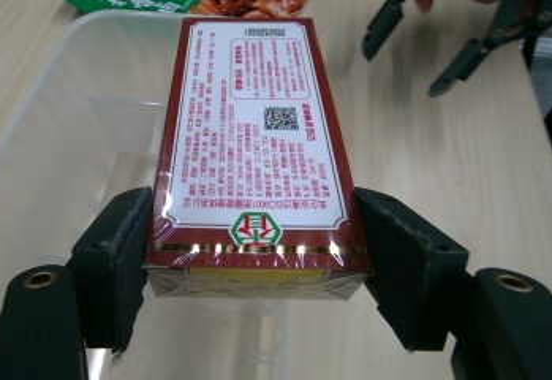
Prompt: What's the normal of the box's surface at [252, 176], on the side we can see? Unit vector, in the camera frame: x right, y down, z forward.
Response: x=0.13, y=-0.54, z=-0.83

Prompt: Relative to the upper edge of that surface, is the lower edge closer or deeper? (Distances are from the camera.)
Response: Closer.

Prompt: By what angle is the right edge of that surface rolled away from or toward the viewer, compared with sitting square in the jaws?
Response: 0°.

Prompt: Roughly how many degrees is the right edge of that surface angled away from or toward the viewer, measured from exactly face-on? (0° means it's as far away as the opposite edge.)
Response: 5° away.

